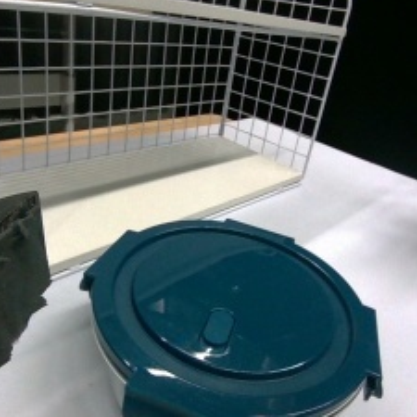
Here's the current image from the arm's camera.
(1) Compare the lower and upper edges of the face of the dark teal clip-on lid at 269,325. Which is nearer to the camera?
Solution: Lower.
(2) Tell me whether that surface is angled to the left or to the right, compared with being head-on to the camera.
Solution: Right.
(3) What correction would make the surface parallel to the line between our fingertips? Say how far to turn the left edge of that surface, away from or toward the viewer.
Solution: Turn it away from the viewer by 9°.
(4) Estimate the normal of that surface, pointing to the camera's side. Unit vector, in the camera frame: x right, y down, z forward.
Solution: [0.16, -0.87, -0.46]
